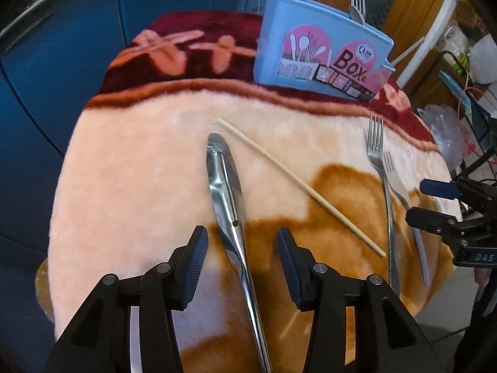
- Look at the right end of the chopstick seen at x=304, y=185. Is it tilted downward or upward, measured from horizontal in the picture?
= down
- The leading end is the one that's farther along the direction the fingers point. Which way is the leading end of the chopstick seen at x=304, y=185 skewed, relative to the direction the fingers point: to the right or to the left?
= left
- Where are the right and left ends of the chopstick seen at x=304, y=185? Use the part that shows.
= x=384, y=258 and x=218, y=118
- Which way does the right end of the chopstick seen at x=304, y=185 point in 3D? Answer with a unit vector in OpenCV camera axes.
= x=0.76, y=0.63, z=-0.16
